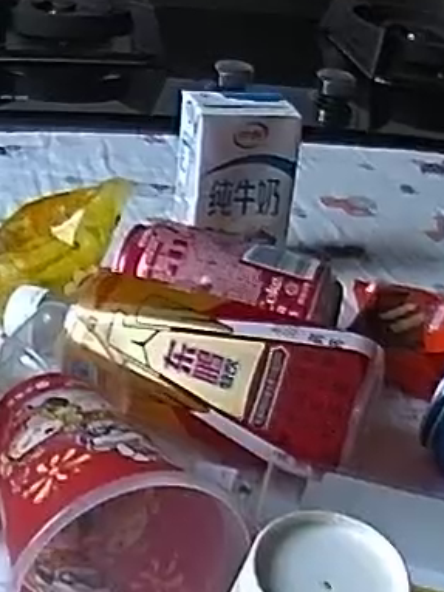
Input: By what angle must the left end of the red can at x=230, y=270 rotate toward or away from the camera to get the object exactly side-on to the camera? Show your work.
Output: Ends: left x=119, y=239; right x=340, y=302
Axis, right to left (right, down, forward): x=-0.94, y=-0.26, z=0.21
Result: turn it 12° toward the camera
